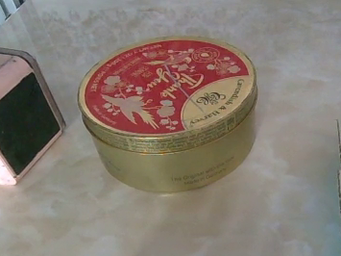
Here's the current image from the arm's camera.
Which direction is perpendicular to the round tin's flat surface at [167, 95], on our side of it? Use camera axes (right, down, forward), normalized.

[-0.13, -0.76, -0.64]

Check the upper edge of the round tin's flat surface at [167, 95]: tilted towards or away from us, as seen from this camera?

Away.

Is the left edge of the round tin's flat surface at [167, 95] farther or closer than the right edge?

Farther.

